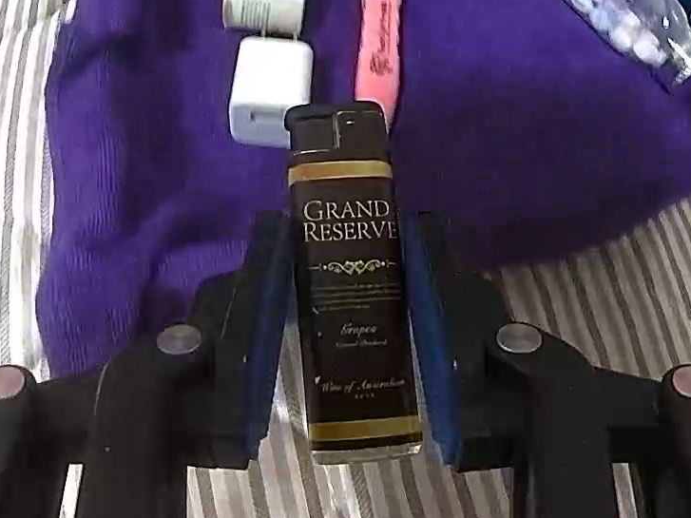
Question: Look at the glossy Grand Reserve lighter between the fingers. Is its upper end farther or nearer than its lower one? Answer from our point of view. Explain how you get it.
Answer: Ends: upper (x=333, y=104); lower (x=367, y=460)
Axis, lower to upper (right, down, forward): [-0.09, -0.98, 0.18]
Result: farther

